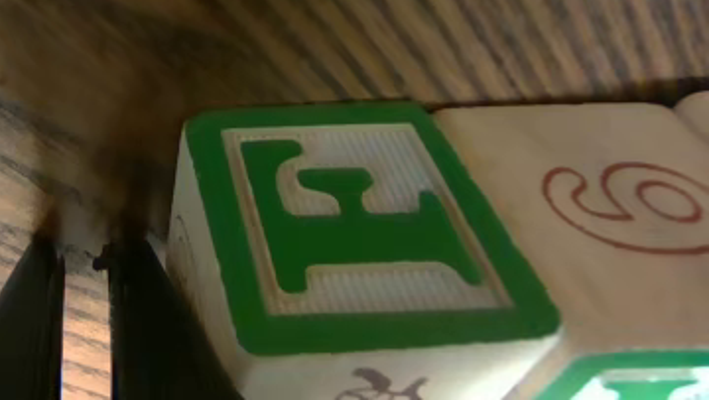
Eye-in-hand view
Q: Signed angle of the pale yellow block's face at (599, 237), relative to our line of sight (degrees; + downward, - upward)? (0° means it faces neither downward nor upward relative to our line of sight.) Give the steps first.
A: Normal (right, down, forward): [0.24, -0.52, -0.82]
Result: -34
